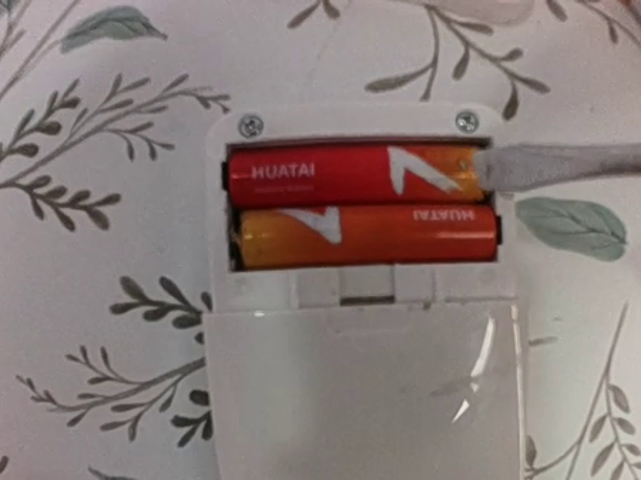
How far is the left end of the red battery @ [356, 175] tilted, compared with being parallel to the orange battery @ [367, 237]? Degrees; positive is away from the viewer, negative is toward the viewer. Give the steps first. Ends: left [228, 181]; right [483, 177]
Axis, right to left (right, down, forward): x=-1.00, y=0.03, z=0.03
Other ends: left [237, 244]; right [498, 234]
Other axis, right to left: x=-1.00, y=0.05, z=0.03
Result: 0
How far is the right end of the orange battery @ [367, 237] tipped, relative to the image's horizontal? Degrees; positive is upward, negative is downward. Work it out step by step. Ends: right [498, 234]; left [237, 244]
Result: 2
